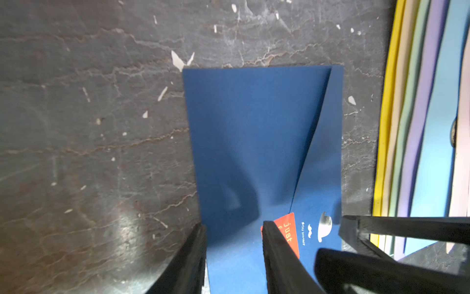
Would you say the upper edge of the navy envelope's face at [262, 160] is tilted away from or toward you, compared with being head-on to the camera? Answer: Toward
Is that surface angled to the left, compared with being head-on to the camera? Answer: No
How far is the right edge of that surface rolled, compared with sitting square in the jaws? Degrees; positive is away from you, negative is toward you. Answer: 18
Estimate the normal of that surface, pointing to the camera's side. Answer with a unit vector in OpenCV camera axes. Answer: [0.31, 0.13, -0.94]
